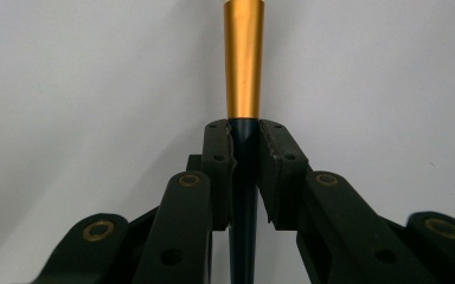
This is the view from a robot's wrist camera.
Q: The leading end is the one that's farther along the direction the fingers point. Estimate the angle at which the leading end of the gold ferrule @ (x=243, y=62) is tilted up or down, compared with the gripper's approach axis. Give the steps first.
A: Ends: upper (x=244, y=0); lower (x=242, y=117)
Axis, lower to upper (right, down, forward): (0.01, -1.00, -0.05)
Fingers: (0.00, -0.30, 0.95)
Result: 75° up.
